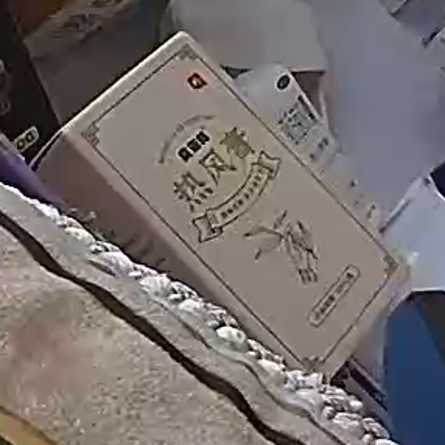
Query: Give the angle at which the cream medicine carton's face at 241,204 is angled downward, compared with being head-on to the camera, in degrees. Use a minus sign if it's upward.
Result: -22
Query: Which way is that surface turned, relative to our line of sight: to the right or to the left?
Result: To the right
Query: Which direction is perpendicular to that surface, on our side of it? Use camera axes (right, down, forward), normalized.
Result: [0.42, -0.32, -0.85]
